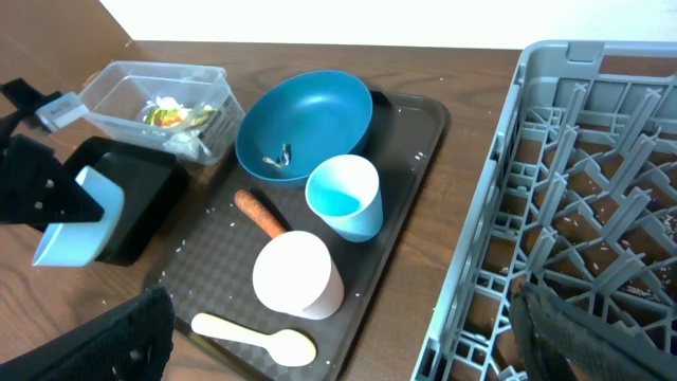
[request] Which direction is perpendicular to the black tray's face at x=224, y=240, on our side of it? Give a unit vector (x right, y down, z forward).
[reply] [-0.29, -0.52, -0.80]
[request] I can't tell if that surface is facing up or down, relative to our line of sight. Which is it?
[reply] Up
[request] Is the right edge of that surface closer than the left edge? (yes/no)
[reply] Yes
